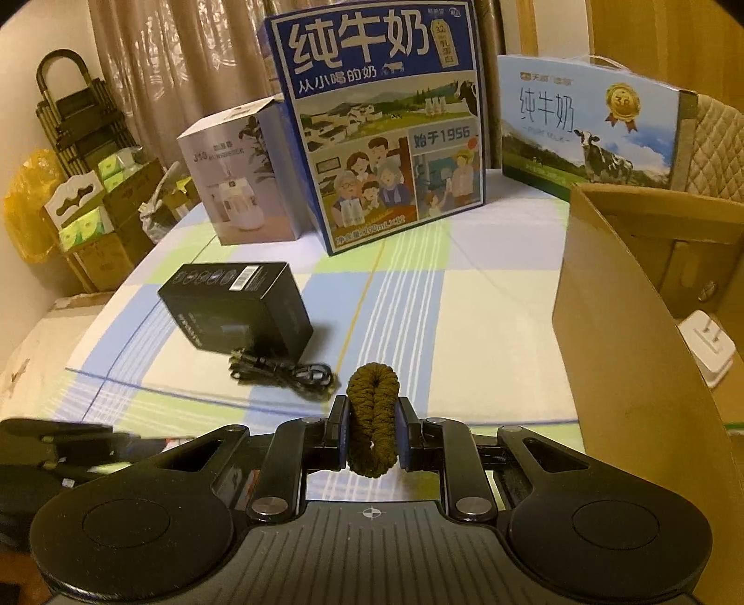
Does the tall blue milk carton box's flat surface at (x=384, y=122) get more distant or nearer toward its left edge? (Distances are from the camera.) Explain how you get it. Normal (right, down, forward): [0.36, 0.56, -0.74]
Result: nearer
